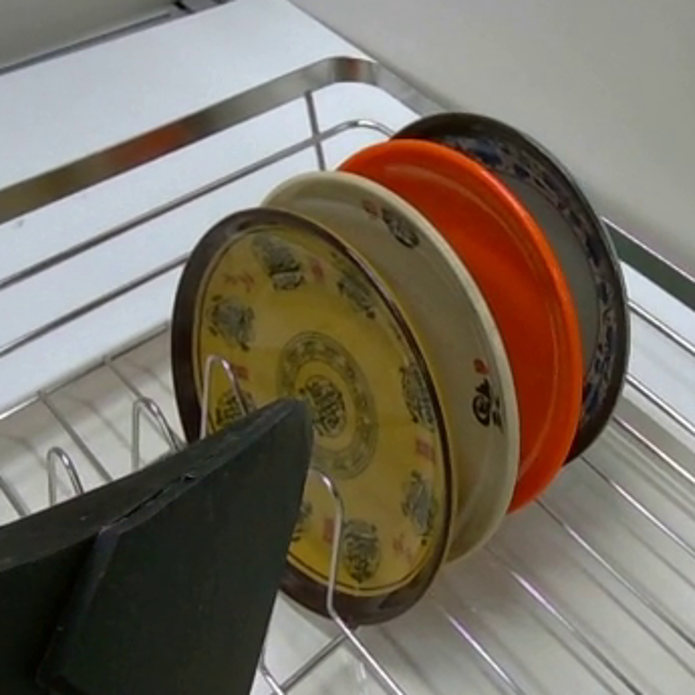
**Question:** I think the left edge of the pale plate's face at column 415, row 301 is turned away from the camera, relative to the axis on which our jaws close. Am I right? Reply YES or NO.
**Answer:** YES

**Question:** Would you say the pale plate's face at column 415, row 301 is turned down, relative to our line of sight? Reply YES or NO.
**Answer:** YES

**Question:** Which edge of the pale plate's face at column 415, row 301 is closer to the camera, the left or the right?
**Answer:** the right edge

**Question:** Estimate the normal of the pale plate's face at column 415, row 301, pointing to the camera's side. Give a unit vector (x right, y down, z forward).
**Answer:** x=-0.76, y=0.24, z=-0.60

